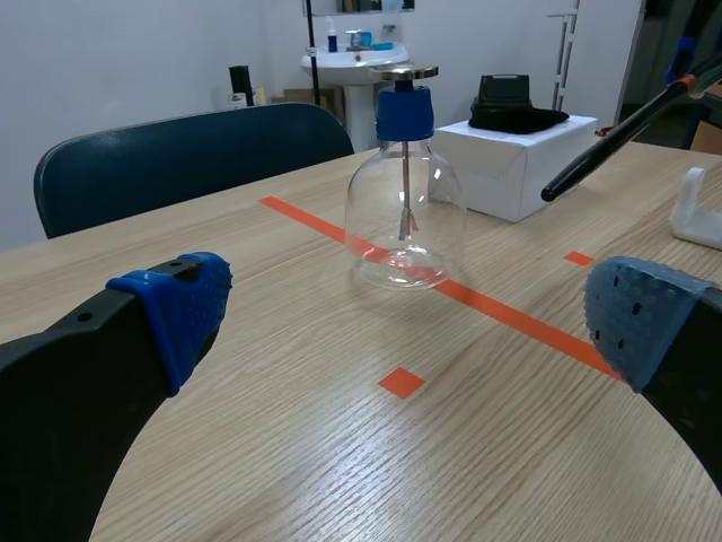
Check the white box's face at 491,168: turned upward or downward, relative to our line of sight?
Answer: down
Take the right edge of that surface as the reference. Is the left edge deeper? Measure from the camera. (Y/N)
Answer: Y
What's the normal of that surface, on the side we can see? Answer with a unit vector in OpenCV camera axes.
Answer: (-0.74, 0.37, -0.57)
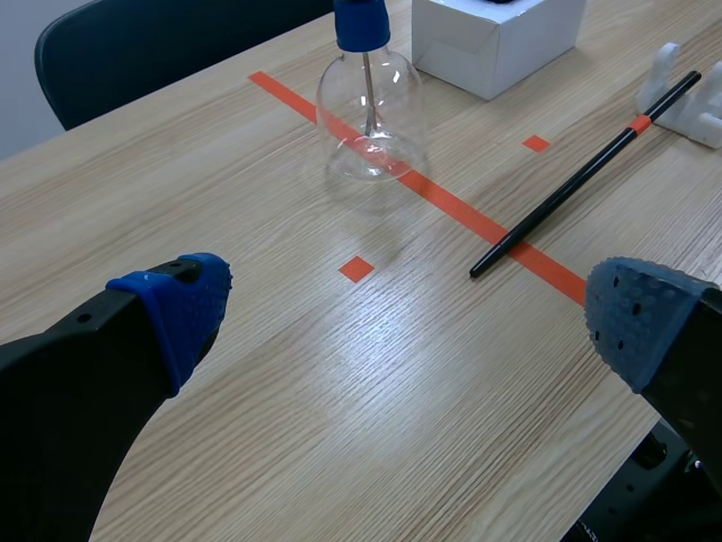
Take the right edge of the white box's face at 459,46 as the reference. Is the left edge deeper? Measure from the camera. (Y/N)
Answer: Y
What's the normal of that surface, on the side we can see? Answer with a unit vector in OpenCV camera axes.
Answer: (-0.76, 0.56, -0.34)
